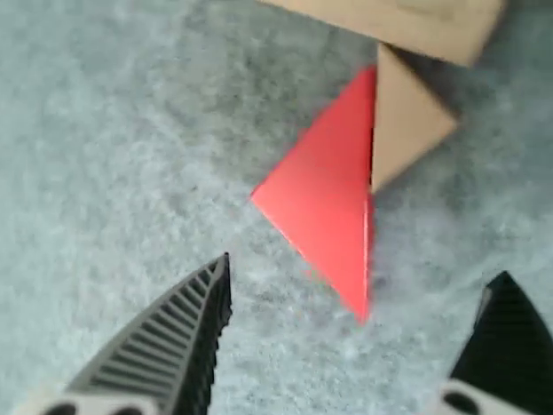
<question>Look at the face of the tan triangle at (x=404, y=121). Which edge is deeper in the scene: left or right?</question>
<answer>left</answer>
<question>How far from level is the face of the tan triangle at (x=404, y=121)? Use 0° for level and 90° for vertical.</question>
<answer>2°</answer>
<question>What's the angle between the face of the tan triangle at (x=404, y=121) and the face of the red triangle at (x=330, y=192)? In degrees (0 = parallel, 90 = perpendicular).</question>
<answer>1°</answer>
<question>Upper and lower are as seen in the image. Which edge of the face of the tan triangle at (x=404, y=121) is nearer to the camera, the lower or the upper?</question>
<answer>upper</answer>
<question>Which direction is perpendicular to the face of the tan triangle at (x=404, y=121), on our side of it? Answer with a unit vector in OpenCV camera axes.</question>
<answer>x=-0.42, y=0.33, z=-0.84</answer>
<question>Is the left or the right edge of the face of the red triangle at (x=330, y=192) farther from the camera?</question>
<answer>left</answer>
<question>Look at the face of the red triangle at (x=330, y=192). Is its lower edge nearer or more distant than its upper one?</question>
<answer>more distant</answer>
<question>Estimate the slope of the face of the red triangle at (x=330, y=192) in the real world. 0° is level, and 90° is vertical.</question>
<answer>2°</answer>
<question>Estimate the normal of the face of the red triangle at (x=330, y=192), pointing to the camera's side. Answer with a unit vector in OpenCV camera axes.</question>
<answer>x=-0.41, y=0.33, z=-0.85</answer>
